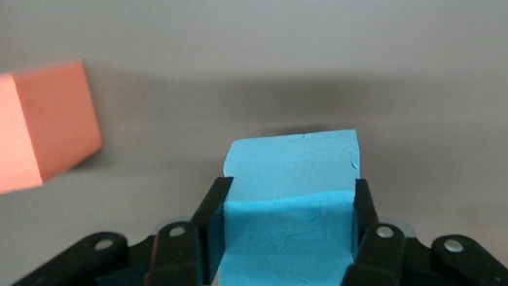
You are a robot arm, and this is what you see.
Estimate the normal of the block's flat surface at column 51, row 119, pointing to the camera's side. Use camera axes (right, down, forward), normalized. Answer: (0.96, -0.16, -0.22)
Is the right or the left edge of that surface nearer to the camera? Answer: Left.
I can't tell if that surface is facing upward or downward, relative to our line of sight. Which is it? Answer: Up.
